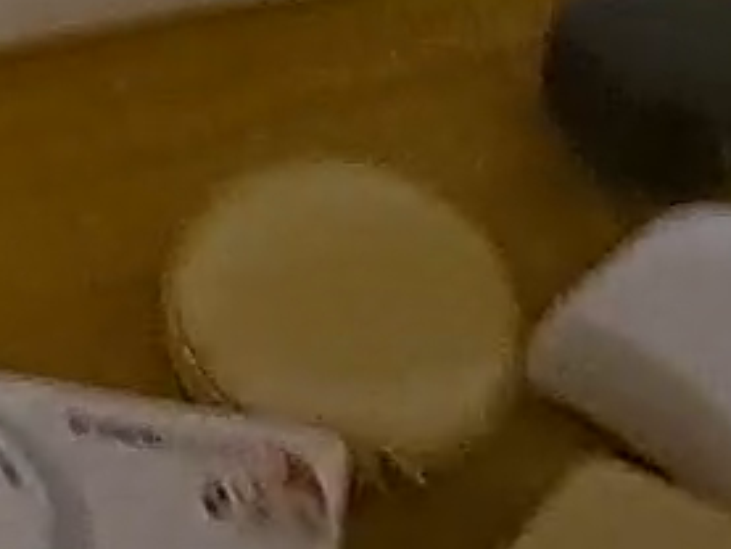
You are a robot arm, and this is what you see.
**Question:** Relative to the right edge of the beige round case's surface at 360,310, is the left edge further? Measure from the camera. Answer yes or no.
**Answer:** No.

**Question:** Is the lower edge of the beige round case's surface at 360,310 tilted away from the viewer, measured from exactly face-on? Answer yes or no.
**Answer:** No.

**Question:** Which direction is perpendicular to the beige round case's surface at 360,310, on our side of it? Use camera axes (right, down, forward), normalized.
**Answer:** x=0.24, y=-0.55, z=-0.80

